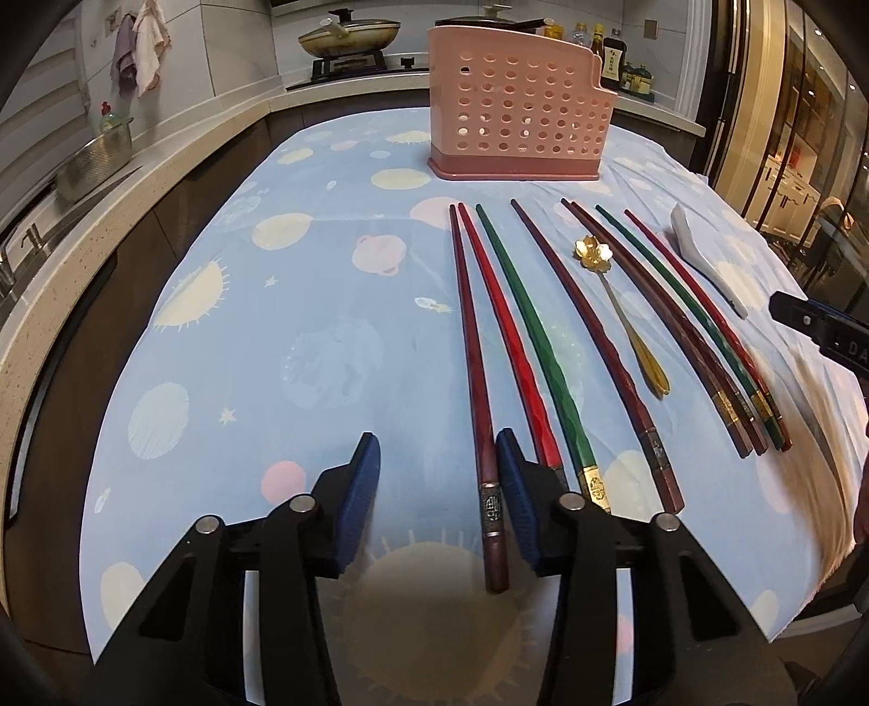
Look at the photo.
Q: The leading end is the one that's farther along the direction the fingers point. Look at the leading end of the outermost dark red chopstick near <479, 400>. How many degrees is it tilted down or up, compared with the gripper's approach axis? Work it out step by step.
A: Ends: upper <451, 205>; lower <498, 593>
Axis, lower to upper (right, down, forward): (-0.03, -0.79, 0.61)
Fingers: (-0.01, -0.26, 0.96)
Result: 37 degrees up
